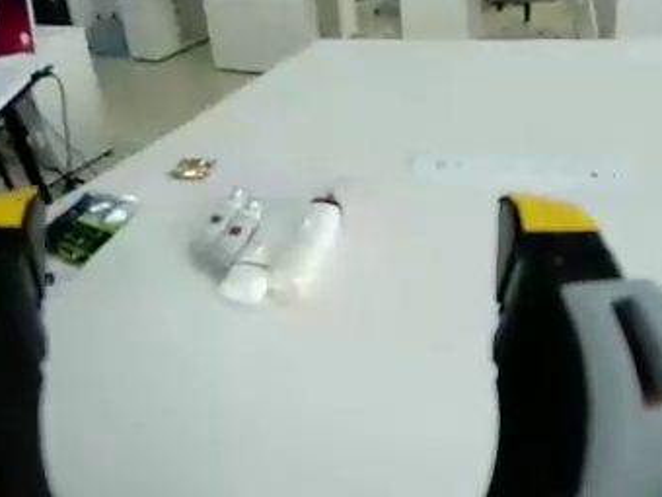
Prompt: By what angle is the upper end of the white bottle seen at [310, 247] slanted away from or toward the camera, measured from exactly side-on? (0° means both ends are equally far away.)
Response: 34 degrees away

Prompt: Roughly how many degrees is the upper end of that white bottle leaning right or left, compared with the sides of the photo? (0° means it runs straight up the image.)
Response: 28 degrees right

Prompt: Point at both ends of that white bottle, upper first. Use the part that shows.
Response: [336, 196] and [282, 297]

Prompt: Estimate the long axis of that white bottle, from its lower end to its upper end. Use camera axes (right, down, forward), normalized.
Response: x=0.33, y=-0.75, z=0.57

